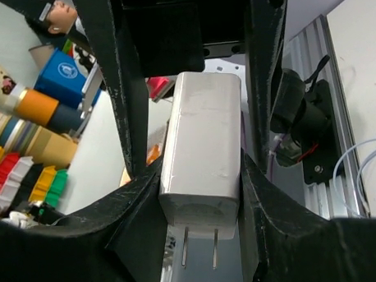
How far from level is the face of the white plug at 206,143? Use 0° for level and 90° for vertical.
51 degrees.
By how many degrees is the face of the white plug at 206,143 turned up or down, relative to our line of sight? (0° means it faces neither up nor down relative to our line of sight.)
30 degrees up.
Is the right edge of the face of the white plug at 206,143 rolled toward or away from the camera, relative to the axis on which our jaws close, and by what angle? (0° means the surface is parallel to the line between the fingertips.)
1 degree toward.
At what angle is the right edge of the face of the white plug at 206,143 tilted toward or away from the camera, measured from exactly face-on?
3 degrees toward.
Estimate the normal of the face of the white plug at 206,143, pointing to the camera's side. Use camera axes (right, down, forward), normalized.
[-0.09, -0.51, -0.85]
